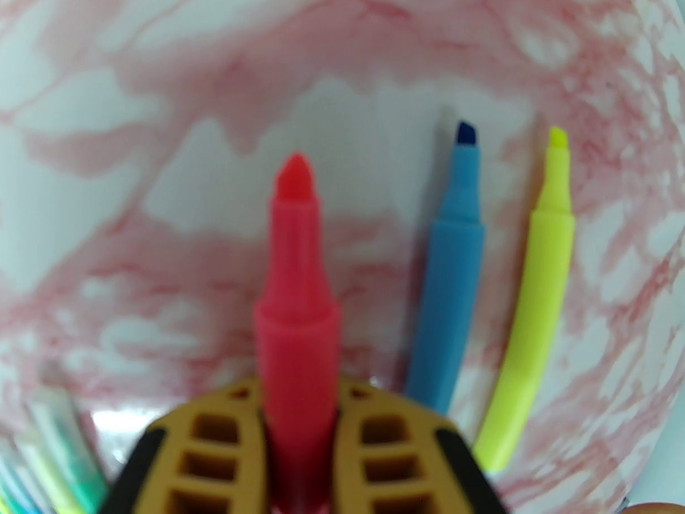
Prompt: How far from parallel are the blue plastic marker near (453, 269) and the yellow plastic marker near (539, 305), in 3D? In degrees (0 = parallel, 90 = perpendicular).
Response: 1°.

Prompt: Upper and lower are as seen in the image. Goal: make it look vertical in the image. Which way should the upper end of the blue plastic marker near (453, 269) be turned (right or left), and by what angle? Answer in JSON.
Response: {"turn": "left", "degrees": 8}

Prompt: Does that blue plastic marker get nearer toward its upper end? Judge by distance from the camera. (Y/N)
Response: Y

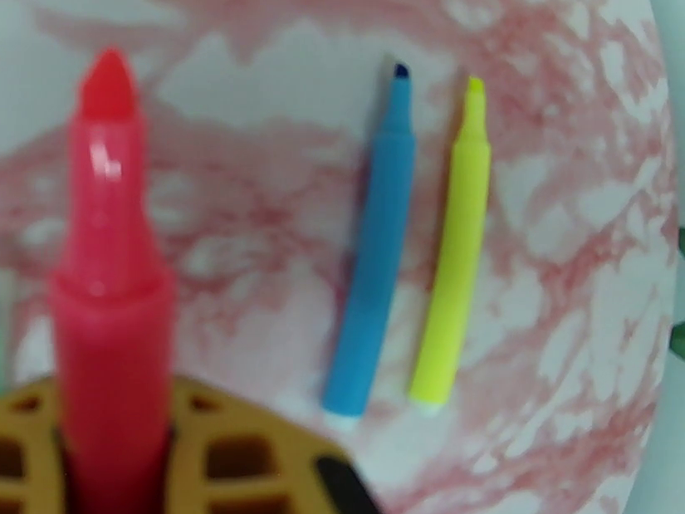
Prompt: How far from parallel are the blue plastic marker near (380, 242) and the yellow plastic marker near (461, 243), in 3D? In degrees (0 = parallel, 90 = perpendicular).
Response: 2°.

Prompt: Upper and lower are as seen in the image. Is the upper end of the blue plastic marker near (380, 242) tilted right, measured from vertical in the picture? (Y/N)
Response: Y

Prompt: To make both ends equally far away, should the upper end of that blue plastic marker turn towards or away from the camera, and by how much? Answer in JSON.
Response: {"turn": "towards", "degrees": 5}

